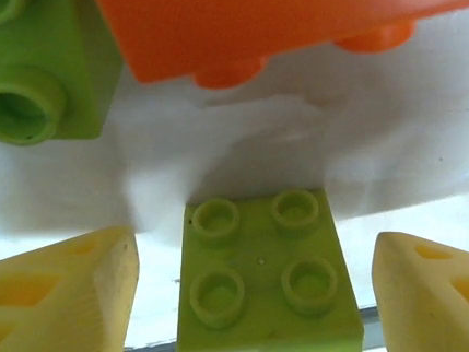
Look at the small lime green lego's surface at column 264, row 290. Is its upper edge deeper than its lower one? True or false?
True
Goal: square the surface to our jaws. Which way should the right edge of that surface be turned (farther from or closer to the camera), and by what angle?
Turn it 5 degrees farther from the camera
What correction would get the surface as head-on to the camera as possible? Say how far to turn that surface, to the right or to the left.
Turn it 4 degrees right
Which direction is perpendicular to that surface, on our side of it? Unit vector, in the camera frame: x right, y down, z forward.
(-0.12, -0.59, -0.80)
